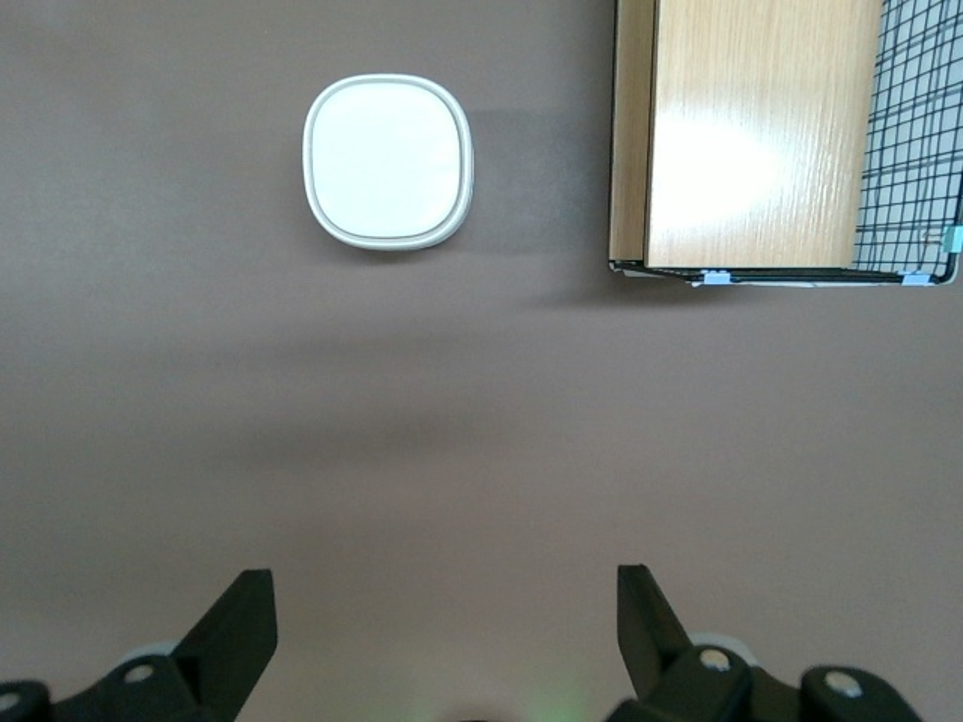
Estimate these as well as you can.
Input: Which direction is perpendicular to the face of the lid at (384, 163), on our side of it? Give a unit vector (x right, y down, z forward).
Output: [-0.01, 0.20, -0.98]
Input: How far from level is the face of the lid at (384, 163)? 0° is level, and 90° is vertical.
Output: 1°.
